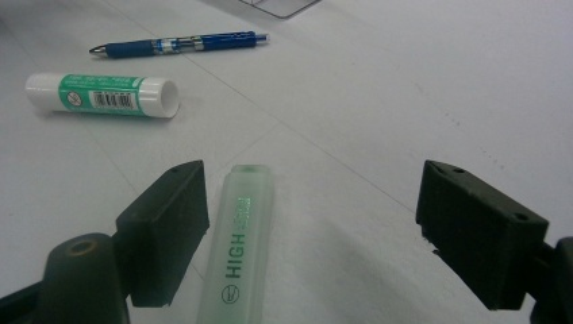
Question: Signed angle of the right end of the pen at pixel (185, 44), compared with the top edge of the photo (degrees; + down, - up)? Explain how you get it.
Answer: Ends: right (268, 37); left (90, 53)
Result: -5

